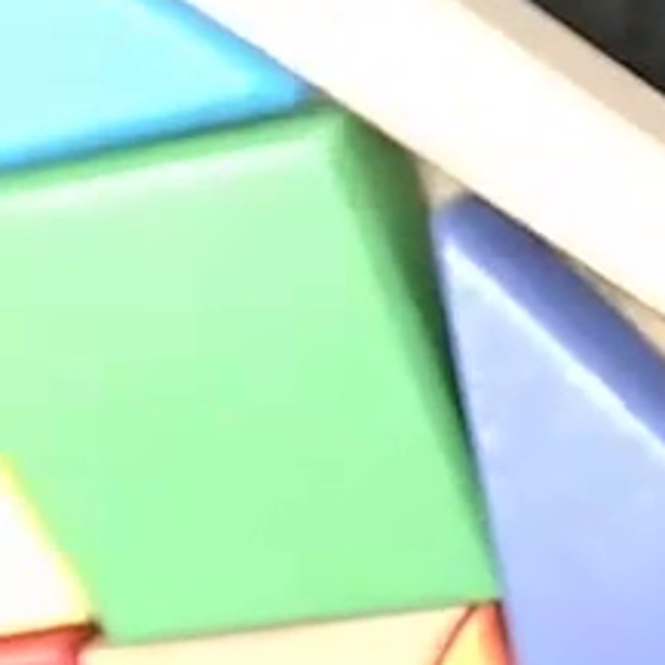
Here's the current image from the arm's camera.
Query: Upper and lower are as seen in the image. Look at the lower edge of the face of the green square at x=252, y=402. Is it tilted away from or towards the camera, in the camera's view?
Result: Away from the camera
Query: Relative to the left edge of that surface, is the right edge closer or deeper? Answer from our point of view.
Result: Closer
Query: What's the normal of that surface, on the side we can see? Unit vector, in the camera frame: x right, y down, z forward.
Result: [-0.42, 0.33, -0.85]
